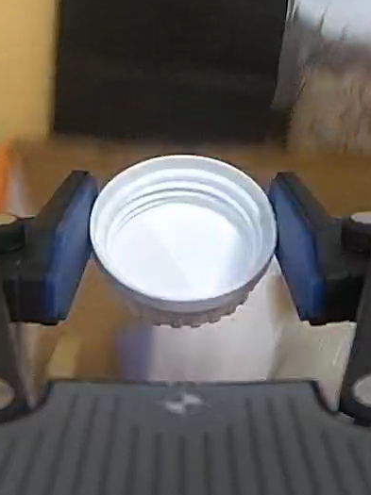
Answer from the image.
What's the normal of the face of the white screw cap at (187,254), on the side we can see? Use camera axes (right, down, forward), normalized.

(0.02, -0.47, -0.88)

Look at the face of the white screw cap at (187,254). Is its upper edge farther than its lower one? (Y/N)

Y

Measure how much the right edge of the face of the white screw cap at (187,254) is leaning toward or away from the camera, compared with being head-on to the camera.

1° away

